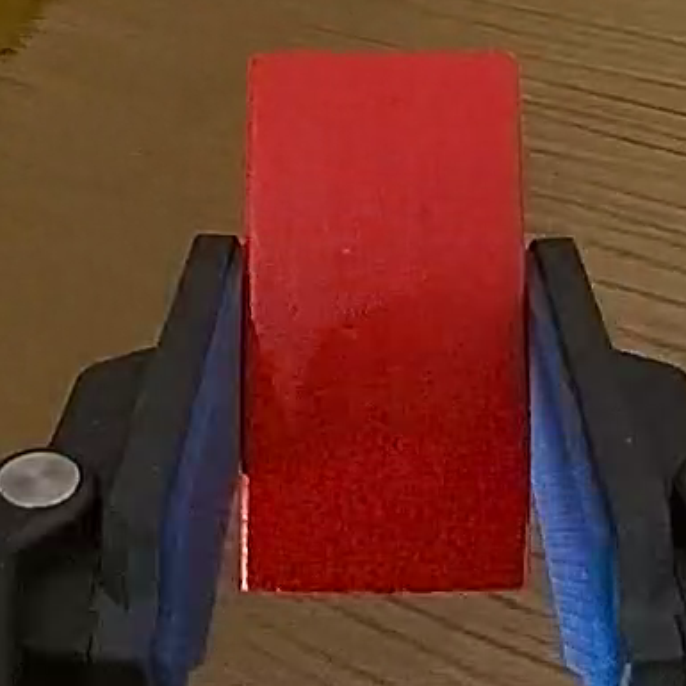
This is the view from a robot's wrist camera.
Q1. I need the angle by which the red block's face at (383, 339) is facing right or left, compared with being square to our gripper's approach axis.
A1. left by 3°

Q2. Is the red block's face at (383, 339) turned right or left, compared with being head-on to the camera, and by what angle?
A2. left by 2°

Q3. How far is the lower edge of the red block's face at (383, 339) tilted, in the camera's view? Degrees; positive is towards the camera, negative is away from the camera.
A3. 0

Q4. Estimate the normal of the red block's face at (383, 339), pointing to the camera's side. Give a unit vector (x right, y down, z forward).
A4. (-0.08, 0.00, -1.00)

